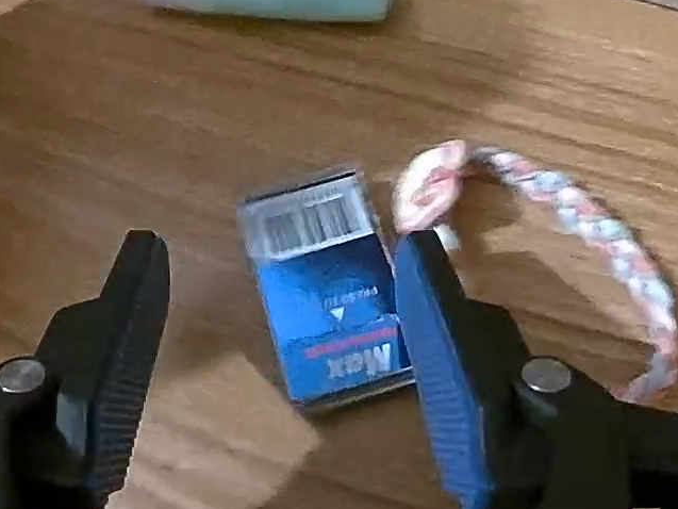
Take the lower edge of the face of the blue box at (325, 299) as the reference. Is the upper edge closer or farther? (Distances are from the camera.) Farther
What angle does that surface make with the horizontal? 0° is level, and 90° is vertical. 2 deg
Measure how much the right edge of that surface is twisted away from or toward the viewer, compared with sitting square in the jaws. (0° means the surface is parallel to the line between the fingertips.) 7 deg toward
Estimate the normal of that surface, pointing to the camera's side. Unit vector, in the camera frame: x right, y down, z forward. [-0.03, -0.38, -0.92]
